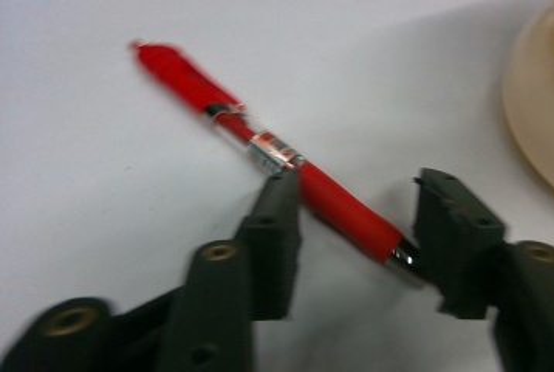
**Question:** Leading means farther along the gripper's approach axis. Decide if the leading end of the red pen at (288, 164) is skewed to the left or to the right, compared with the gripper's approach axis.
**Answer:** left

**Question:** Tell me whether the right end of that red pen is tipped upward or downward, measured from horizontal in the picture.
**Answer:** down

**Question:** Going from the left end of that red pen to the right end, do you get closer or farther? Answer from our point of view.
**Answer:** closer

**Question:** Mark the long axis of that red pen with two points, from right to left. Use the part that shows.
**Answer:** (420, 274) and (137, 39)

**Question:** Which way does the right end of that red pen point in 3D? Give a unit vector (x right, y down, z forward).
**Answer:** (0.69, 0.60, -0.41)

